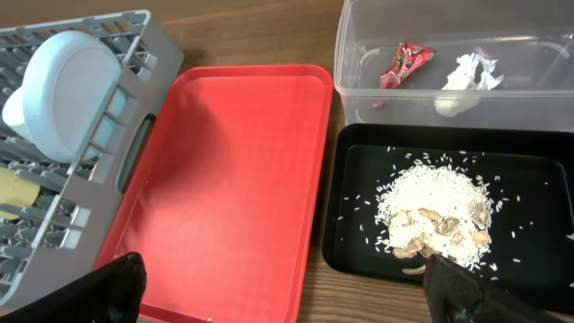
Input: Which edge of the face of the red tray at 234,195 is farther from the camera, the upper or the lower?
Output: Upper
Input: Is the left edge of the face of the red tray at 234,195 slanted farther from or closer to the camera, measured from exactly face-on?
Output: Farther
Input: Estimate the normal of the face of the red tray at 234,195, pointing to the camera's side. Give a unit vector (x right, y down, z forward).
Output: x=-0.23, y=-0.43, z=-0.88
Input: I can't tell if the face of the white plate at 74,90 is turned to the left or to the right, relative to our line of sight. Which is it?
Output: Right
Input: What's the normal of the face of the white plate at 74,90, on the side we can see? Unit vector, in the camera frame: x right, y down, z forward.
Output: x=0.99, y=0.16, z=-0.04
